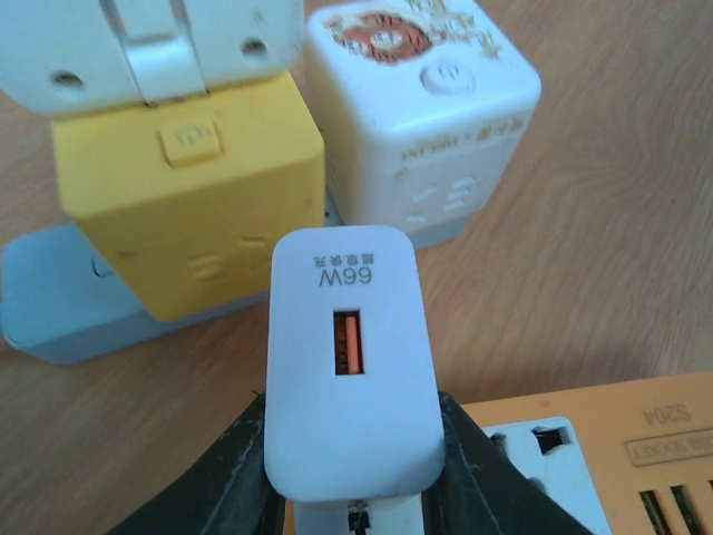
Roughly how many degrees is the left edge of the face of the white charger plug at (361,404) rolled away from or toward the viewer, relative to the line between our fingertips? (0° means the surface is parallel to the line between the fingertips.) 2 degrees toward the viewer
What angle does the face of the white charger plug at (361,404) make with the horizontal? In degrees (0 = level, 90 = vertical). 3 degrees
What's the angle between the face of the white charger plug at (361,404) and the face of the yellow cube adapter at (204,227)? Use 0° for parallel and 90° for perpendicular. 88 degrees
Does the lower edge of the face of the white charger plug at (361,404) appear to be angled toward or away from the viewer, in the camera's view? toward the viewer
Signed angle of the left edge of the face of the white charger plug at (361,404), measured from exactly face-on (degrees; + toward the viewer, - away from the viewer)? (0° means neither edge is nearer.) 3
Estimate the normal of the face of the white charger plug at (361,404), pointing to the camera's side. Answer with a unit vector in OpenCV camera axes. (0.03, -0.50, -0.86)
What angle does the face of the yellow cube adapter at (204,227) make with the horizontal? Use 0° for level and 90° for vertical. 90 degrees
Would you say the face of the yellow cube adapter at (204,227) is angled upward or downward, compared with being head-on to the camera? downward
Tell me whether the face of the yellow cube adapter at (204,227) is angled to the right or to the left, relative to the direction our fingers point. to the right
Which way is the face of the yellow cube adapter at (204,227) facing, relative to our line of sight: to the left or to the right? to the right
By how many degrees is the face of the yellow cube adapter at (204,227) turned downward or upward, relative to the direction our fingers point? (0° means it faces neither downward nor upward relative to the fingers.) 37 degrees downward
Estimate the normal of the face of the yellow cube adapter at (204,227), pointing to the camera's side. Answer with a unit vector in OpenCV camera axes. (0.38, 0.82, -0.42)
